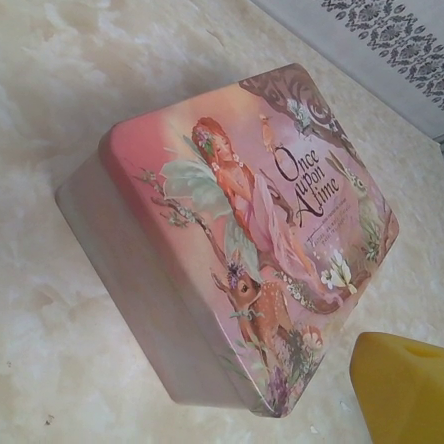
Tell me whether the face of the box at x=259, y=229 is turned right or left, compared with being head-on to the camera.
Right.
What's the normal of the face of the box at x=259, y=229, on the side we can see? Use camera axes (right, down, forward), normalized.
(0.67, -0.31, -0.67)
